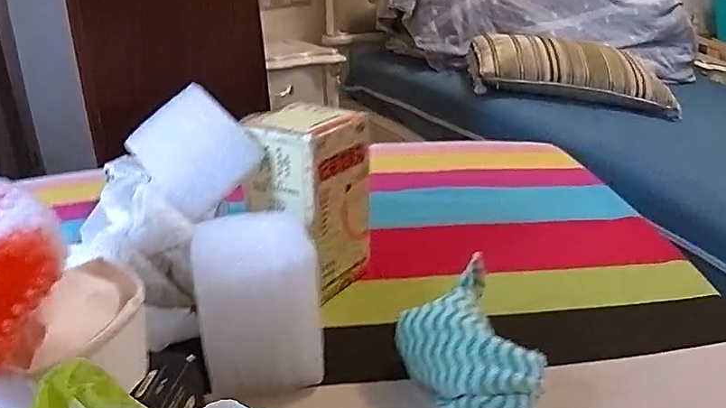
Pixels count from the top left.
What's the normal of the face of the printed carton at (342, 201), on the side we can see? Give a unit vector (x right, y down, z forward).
x=0.80, y=0.25, z=-0.54
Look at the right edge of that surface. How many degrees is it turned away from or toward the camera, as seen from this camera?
54° away
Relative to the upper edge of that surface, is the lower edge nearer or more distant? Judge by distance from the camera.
more distant
